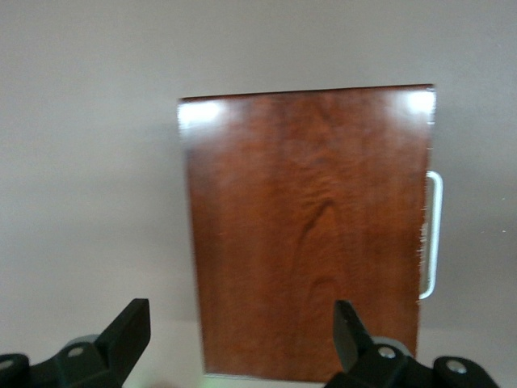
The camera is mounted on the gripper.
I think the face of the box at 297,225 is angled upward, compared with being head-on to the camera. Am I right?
No.
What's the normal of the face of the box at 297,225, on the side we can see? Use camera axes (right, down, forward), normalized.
x=-0.14, y=0.19, z=-0.97
